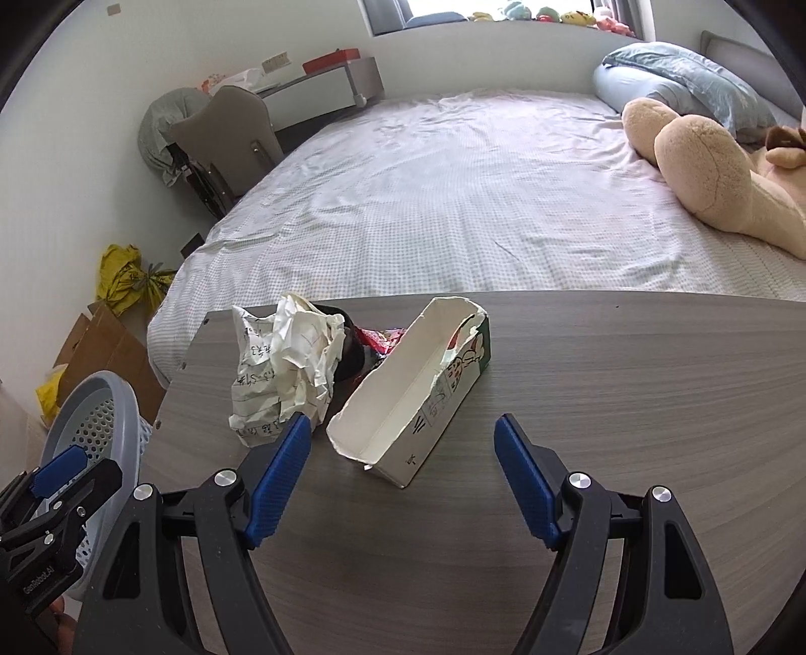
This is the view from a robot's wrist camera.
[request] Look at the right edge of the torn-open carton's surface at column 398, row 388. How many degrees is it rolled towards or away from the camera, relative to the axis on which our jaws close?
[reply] towards by 13 degrees
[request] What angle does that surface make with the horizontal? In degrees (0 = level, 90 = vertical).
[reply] 0 degrees
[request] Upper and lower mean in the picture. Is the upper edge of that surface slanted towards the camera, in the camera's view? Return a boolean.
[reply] false
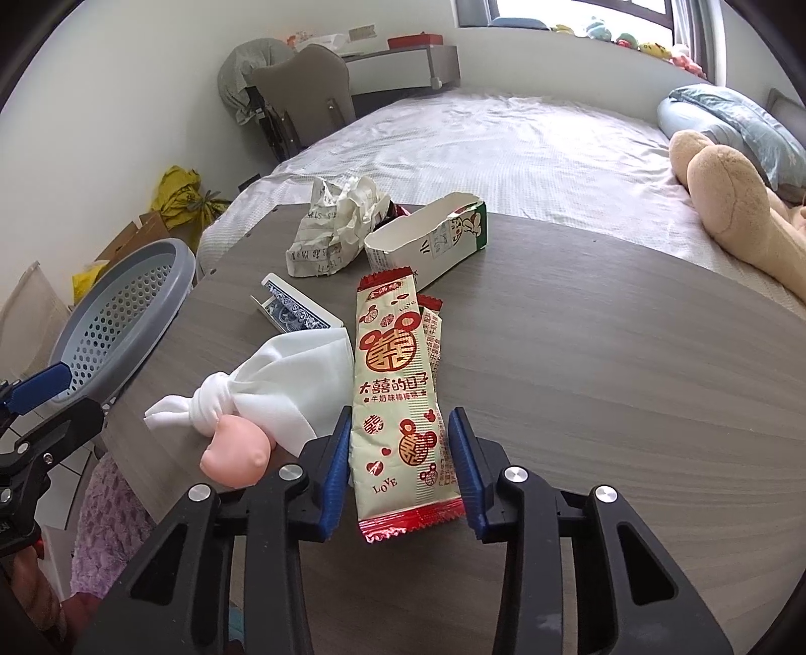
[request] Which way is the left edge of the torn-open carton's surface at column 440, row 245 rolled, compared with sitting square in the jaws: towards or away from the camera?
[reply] towards
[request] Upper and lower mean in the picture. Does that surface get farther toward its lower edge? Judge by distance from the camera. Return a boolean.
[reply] true
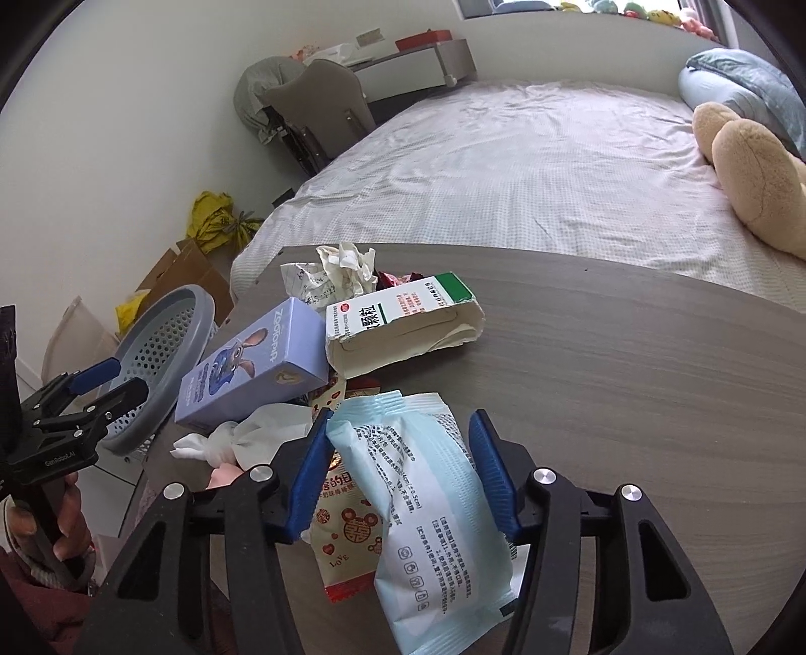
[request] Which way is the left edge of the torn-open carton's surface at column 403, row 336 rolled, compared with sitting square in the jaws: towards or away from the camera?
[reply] towards
